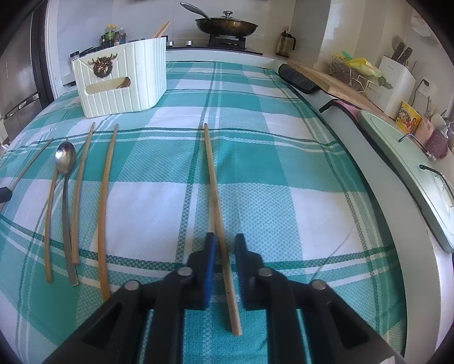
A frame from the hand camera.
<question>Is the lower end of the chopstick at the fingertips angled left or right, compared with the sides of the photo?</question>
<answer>right</answer>
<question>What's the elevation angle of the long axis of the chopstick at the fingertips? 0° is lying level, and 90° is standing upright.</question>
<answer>1°</answer>
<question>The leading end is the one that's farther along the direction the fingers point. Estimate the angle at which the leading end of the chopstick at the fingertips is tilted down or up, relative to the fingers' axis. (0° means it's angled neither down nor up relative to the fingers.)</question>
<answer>37° up</answer>
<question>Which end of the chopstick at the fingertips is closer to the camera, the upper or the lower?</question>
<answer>lower</answer>
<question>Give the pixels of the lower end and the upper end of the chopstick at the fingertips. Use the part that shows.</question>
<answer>(237,336) and (205,123)</answer>
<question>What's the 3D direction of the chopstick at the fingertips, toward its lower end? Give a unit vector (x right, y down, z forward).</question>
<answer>x=0.15, y=0.75, z=-0.65</answer>
